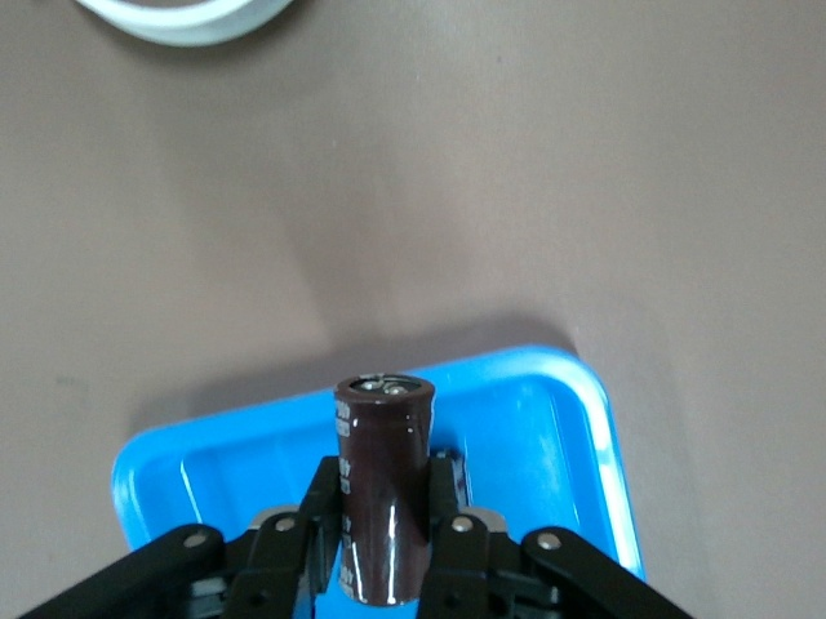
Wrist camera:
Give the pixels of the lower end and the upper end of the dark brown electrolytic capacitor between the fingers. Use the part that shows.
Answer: (384, 605) and (383, 374)
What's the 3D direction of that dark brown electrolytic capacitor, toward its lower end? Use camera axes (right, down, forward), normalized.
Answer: (-0.01, 1.00, 0.09)
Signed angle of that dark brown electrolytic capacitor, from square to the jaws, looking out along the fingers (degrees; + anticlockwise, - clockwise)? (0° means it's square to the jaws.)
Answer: -1
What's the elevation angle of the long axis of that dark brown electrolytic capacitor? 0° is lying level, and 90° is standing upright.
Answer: 4 degrees
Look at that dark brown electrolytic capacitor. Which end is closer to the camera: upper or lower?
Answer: Upper
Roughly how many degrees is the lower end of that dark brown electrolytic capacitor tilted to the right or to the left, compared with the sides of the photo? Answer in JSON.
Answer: {"direction": "none", "degrees": 0}
